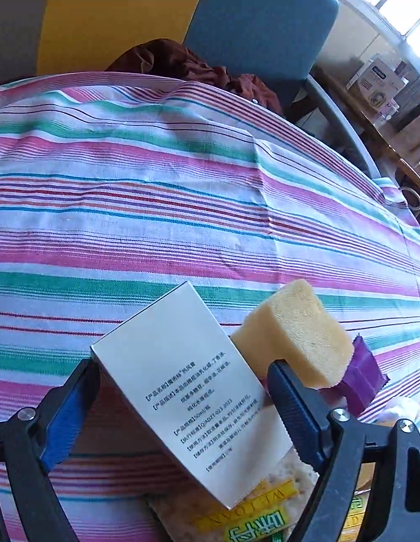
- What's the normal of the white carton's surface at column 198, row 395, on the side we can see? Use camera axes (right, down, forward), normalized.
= [0.43, -0.41, -0.81]
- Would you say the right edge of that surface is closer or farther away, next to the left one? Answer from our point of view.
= Farther away.
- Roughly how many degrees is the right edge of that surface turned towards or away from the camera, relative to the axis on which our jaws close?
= 19° away from the camera.
